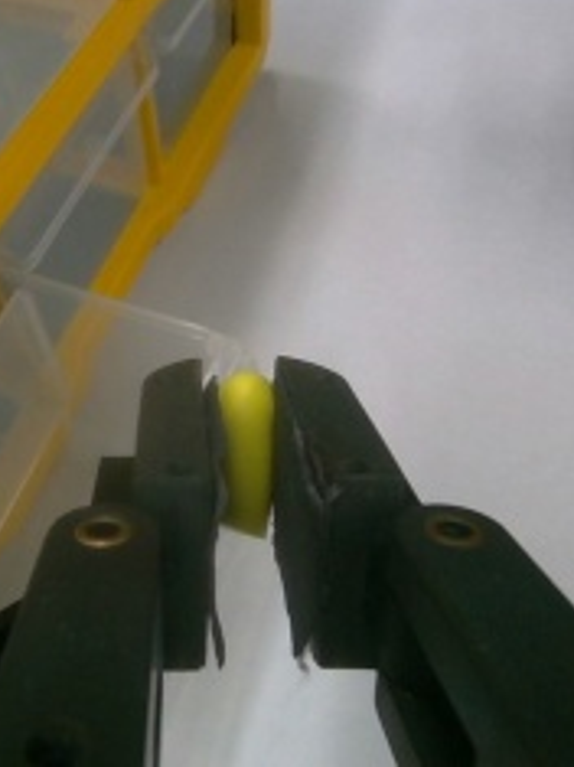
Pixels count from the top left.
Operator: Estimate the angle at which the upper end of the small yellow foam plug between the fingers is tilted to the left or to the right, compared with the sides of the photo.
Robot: 0°
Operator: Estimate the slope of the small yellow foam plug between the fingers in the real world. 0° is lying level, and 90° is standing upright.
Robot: 33°
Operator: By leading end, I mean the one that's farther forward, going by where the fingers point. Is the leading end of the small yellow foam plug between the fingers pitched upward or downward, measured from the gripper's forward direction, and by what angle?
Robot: up by 73°
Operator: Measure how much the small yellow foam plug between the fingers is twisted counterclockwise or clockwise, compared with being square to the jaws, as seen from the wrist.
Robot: CCW by 1°
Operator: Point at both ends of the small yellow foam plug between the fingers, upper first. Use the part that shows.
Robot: (248, 373) and (249, 536)
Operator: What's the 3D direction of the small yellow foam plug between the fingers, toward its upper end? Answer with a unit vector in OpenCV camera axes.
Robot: (-0.01, -1.00, -0.04)
